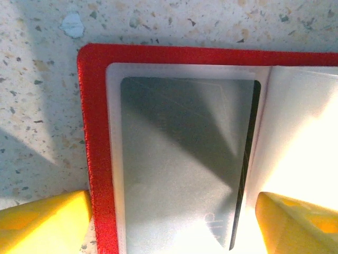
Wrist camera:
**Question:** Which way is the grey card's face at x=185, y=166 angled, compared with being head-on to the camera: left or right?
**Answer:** Right.

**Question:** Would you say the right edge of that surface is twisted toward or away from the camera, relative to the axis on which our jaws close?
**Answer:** Away.

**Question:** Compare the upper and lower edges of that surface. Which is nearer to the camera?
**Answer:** Upper.

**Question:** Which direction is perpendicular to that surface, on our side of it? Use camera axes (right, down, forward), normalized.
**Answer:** [0.14, 0.29, -0.95]

